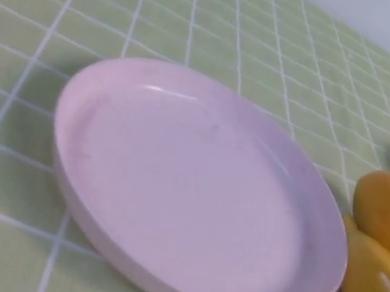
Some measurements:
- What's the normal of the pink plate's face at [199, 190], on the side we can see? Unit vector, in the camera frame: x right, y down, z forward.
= (0.50, -0.67, -0.55)
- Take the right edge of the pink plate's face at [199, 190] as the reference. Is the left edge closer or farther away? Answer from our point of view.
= Closer
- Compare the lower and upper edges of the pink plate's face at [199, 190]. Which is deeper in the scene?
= The upper edge
